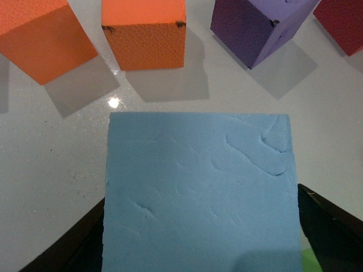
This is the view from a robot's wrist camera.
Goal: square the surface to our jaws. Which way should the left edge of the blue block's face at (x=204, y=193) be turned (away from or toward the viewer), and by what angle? 0°
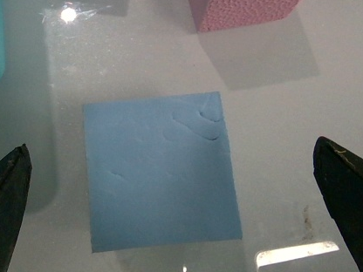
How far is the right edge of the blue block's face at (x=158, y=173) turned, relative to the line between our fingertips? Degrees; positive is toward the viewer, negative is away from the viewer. 4
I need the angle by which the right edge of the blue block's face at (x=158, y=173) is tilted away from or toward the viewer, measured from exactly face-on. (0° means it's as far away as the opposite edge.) 2° away
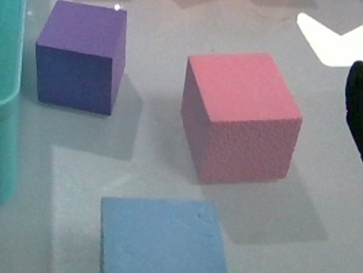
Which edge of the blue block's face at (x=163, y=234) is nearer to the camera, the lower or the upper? lower
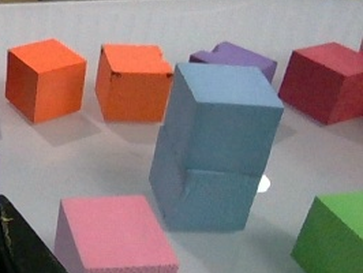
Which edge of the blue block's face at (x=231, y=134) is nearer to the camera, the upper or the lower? upper
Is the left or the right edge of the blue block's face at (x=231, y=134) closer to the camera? left
